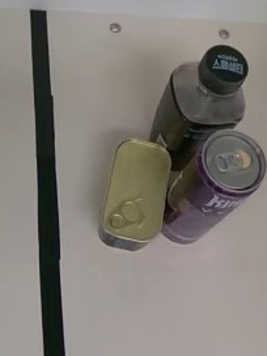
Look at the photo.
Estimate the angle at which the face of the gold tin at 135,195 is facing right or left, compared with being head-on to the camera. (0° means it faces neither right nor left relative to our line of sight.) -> Right by 10°.
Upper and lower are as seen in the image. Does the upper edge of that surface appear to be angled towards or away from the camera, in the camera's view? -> Away.
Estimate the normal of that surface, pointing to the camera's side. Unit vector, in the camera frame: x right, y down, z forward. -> [0.16, -0.34, -0.93]
